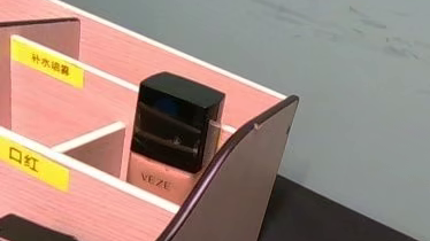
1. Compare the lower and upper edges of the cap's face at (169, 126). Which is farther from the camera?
The lower edge.
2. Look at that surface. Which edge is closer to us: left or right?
The right edge.
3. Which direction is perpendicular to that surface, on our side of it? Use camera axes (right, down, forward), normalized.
[-0.36, 0.33, -0.87]
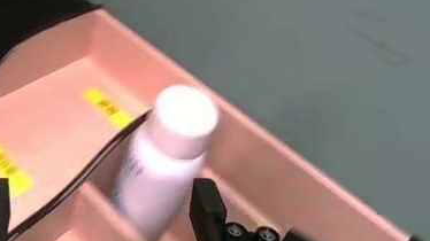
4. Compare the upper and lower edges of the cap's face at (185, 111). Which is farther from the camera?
The upper edge.
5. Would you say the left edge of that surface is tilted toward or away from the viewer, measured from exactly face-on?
Toward the viewer.
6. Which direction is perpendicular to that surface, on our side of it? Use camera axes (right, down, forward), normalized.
[0.33, -0.54, -0.77]
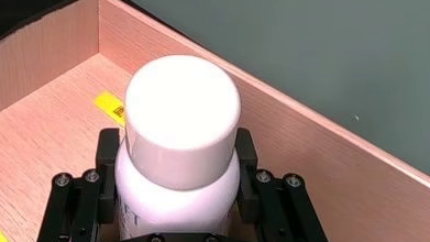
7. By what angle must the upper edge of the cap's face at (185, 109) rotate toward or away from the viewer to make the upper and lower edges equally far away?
Turn it 38° toward the viewer.
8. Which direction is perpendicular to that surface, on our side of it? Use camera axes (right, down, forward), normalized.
[0.06, -0.59, -0.80]
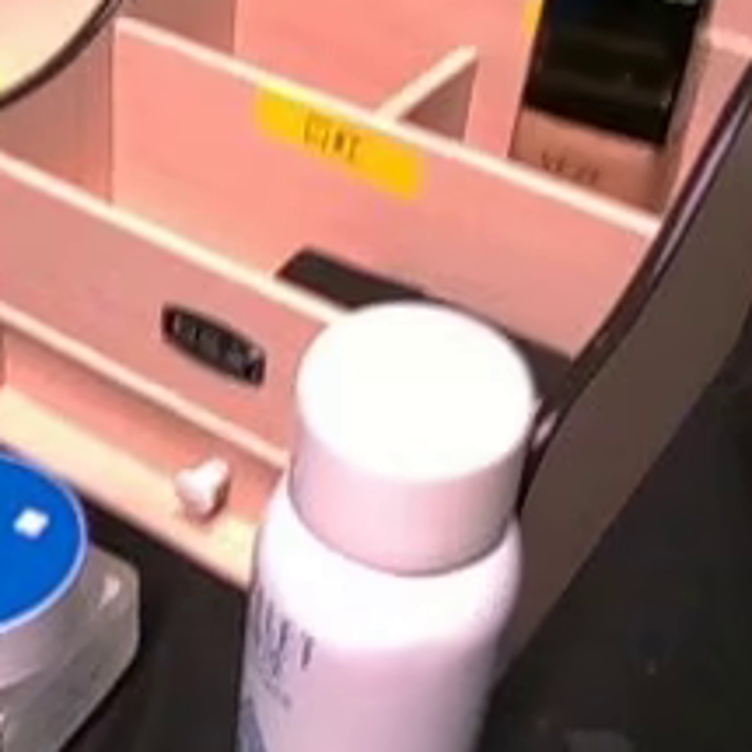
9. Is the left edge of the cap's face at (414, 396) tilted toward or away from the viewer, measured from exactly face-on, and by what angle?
6° toward the viewer.
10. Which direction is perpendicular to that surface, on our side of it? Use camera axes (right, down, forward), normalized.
[0.06, -0.64, -0.77]
